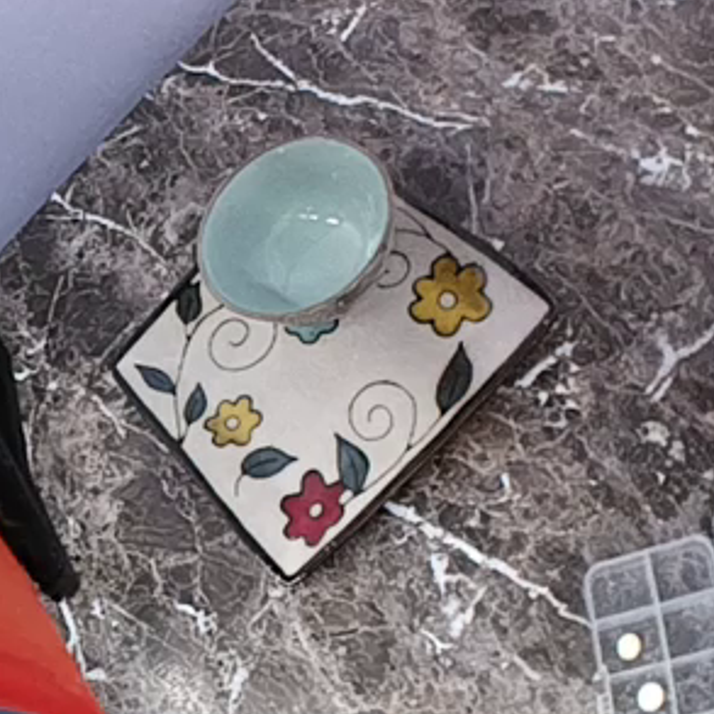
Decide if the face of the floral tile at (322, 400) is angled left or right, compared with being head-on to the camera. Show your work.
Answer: Normal (right, down, forward): x=-0.33, y=-0.48, z=-0.81
Result: Left
